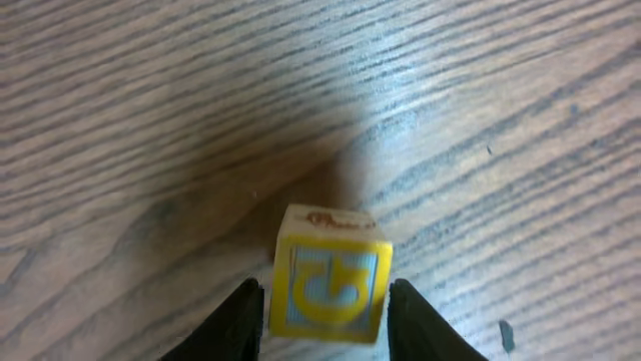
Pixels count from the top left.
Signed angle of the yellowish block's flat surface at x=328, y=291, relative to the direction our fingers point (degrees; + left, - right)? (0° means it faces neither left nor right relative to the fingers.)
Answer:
-2
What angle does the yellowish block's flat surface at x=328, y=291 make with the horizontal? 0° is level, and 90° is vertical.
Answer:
3 deg
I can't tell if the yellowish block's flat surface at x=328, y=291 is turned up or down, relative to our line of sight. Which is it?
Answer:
down
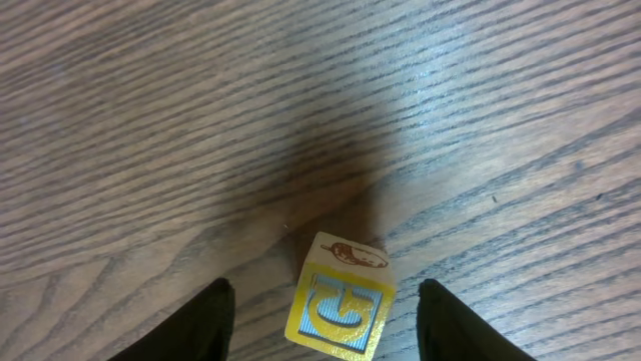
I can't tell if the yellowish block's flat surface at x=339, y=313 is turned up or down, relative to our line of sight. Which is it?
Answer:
down
